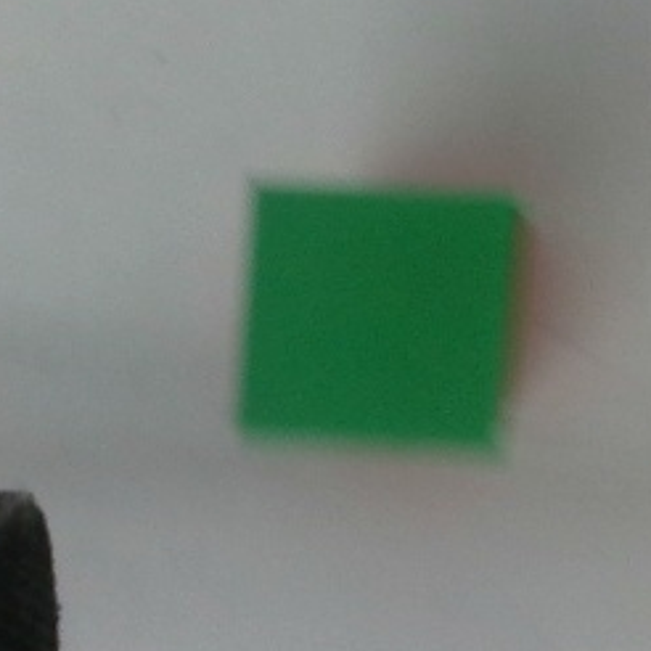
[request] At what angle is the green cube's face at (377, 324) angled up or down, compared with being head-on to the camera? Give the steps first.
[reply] Normal (right, down, forward): (-0.13, 0.05, -0.99)
Result: 3 deg down
